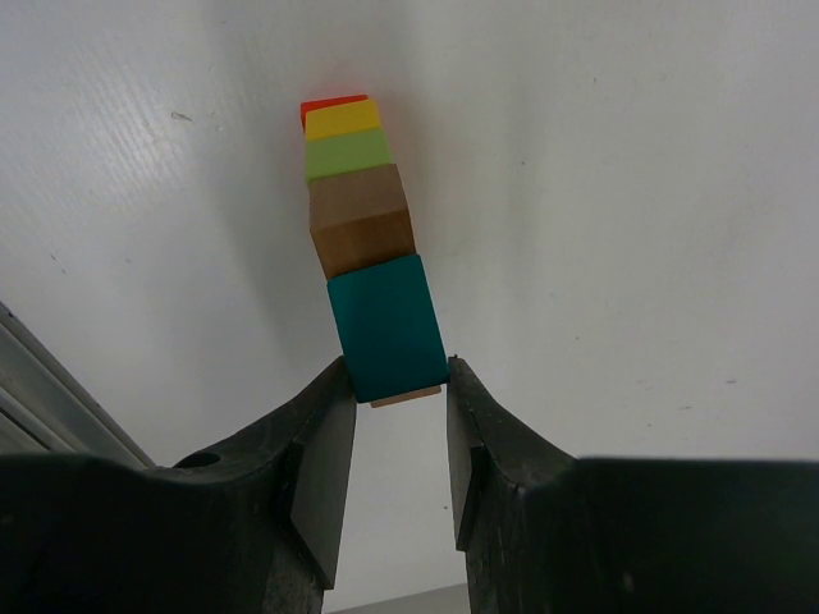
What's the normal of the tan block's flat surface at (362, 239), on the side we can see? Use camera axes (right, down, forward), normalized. (0.13, 0.64, -0.76)
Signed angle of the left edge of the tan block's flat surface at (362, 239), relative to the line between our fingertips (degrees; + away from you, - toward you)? -9
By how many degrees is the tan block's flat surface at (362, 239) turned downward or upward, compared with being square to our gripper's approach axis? 10 deg up
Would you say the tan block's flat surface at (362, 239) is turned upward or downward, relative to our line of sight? down
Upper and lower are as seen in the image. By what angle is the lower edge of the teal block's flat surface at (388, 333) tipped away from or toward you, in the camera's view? 11 deg away
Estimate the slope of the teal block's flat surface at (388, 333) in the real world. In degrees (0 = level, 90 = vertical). 35 deg
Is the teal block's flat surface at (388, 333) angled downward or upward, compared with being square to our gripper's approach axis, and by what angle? 42 deg up
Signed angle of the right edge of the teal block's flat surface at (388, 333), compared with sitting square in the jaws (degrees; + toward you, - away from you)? -4
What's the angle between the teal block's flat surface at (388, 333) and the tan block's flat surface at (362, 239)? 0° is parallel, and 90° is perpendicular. 33 deg
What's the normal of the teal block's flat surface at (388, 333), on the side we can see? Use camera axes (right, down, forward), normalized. (0.03, 0.14, -0.99)
